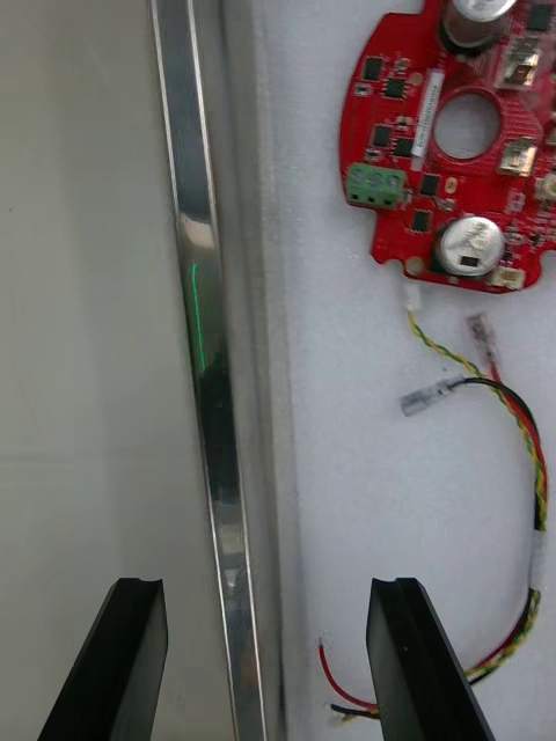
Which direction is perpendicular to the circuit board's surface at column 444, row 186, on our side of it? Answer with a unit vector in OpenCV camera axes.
x=-0.19, y=0.21, z=-0.96

